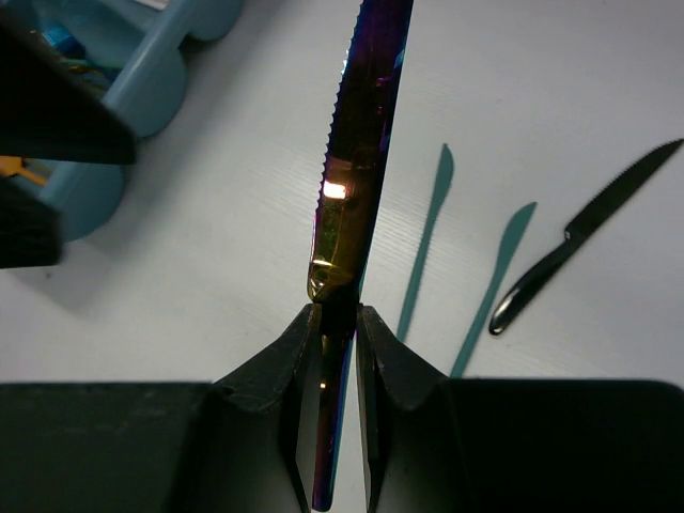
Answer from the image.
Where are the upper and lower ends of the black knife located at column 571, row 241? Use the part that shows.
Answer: column 674, row 134 and column 486, row 329
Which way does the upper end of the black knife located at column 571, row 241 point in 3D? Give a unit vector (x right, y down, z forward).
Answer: (0.70, -0.71, 0.03)
